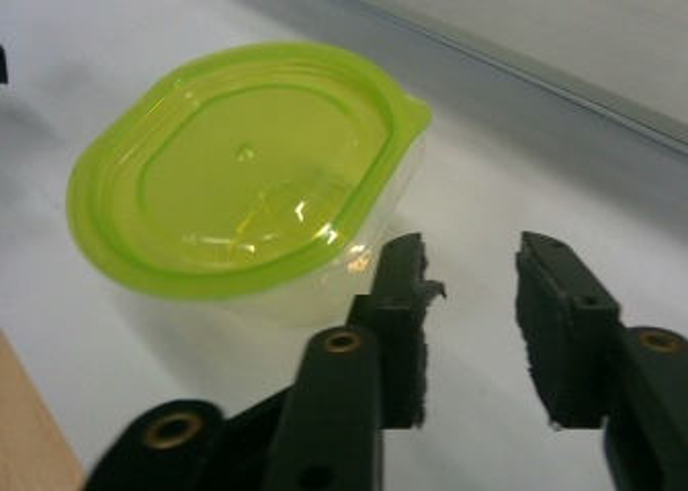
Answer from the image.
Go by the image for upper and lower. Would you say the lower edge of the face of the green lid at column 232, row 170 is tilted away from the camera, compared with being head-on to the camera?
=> No.
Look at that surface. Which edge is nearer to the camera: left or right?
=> Right.
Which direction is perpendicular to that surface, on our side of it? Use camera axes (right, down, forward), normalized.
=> (-0.25, -0.49, -0.83)
